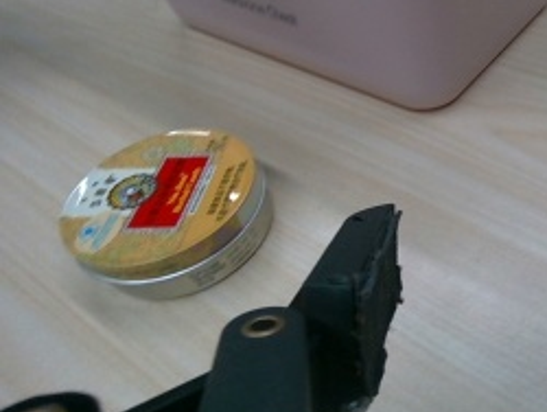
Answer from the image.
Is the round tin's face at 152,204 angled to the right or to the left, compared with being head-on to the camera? left
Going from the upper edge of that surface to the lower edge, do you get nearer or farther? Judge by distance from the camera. nearer
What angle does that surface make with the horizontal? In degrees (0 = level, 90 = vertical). 0 degrees
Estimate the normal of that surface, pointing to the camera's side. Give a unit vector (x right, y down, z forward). [-0.32, -0.64, -0.70]
